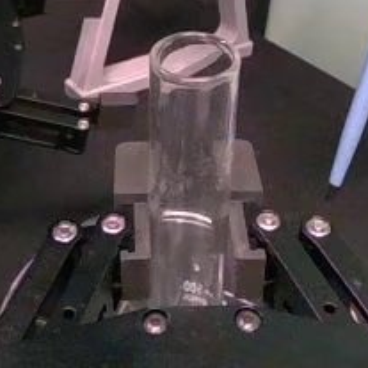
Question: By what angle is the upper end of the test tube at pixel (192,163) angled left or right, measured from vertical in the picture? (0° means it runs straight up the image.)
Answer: right by 1°

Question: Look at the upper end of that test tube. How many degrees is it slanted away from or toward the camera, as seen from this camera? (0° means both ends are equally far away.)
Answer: toward the camera by 33°

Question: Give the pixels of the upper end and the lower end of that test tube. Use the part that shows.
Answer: (195,32) and (188,308)

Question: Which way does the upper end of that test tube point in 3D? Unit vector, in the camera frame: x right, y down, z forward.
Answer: (0.03, -0.84, -0.55)

